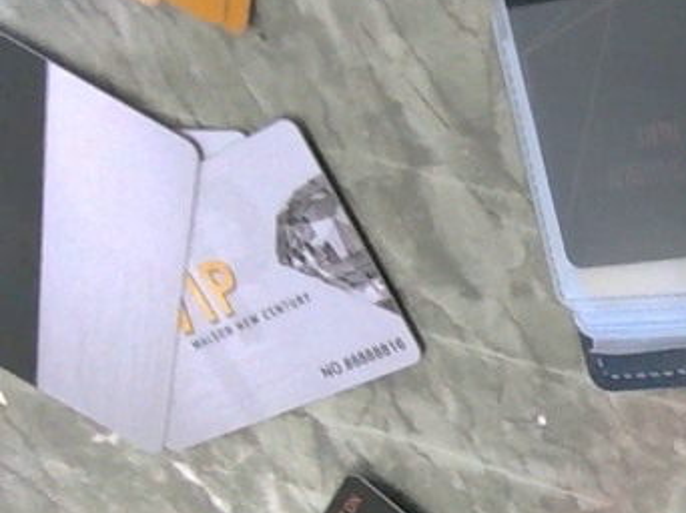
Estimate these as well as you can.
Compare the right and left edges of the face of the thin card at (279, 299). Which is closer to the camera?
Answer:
right
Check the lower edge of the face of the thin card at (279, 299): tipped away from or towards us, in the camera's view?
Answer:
away
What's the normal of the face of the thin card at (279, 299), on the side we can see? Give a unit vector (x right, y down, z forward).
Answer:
x=-0.65, y=0.27, z=-0.71
